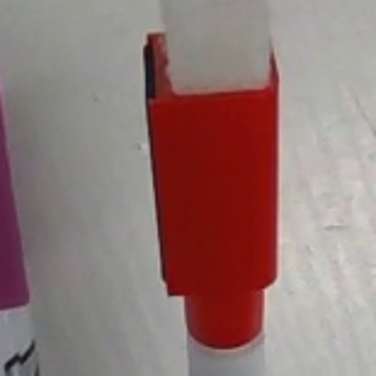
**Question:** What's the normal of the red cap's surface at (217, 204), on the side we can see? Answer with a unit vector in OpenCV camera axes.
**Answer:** (0.00, 0.52, -0.86)

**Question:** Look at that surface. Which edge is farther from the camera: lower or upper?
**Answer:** Lower.

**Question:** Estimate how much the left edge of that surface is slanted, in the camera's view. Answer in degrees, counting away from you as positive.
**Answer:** -2

